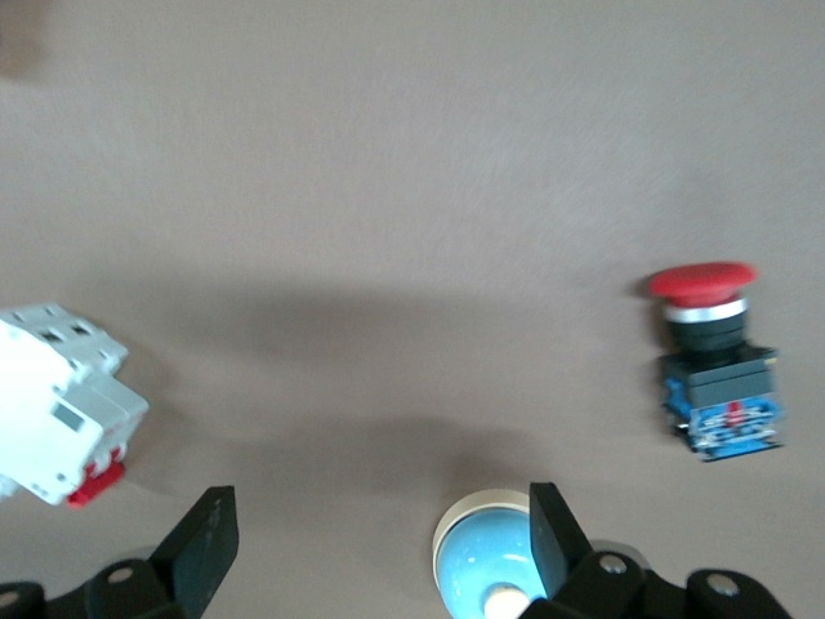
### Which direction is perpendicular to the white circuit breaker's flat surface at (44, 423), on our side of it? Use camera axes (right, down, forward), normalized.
x=0.05, y=0.12, z=-0.99

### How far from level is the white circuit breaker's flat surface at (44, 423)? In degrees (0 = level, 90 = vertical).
7°

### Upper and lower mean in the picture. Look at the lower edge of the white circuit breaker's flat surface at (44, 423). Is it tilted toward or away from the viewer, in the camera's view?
away

